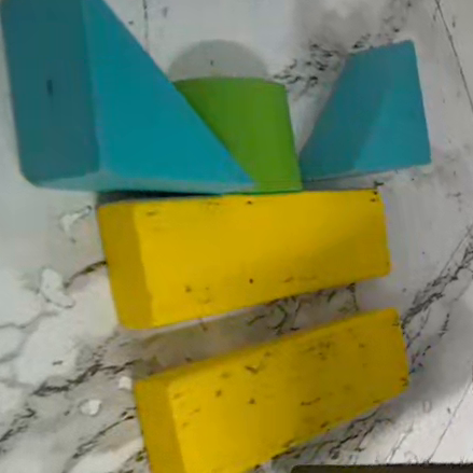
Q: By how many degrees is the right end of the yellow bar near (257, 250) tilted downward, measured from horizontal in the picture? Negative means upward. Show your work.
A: Ends: right (386, 230); left (108, 273)
Result: -9
